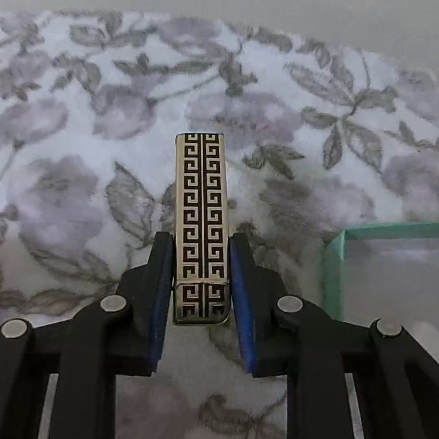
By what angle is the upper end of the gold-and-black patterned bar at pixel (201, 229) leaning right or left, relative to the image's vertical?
1 degree left

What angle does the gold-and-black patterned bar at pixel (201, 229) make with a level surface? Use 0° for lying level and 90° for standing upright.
0 degrees

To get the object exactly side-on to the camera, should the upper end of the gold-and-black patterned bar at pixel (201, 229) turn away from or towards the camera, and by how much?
turn it 24 degrees towards the camera

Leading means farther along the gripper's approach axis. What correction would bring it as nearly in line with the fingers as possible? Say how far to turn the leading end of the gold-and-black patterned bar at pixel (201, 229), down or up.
turn it 40 degrees down

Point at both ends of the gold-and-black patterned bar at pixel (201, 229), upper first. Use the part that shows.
(200, 132) and (202, 325)

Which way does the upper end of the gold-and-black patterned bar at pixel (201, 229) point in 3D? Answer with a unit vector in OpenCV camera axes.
[-0.04, -0.92, 0.40]

